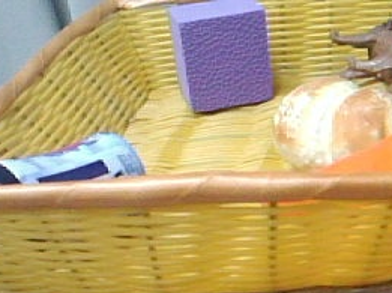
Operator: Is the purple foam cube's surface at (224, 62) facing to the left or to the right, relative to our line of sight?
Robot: Right.
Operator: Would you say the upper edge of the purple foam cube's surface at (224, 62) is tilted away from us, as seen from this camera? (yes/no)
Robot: No.
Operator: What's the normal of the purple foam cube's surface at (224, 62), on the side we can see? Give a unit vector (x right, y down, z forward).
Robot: [0.18, 0.32, -0.93]
